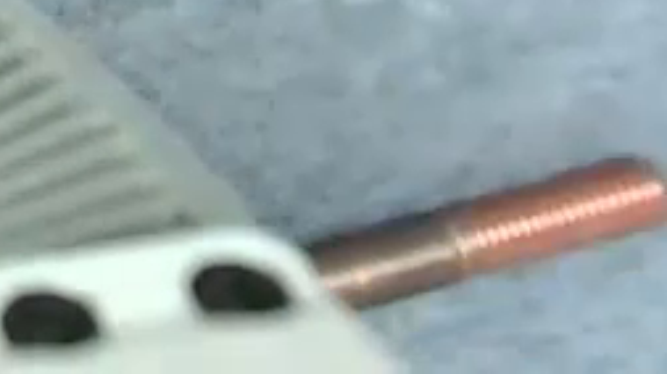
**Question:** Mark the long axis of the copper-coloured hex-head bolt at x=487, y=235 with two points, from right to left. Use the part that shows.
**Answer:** x=664, y=183 and x=320, y=280

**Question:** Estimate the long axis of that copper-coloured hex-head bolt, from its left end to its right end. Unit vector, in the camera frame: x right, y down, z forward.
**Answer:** x=0.94, y=-0.33, z=0.07

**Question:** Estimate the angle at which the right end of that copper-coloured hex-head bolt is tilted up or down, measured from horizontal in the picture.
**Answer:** Up by 16 deg.

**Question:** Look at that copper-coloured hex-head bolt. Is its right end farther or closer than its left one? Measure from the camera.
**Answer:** Farther.

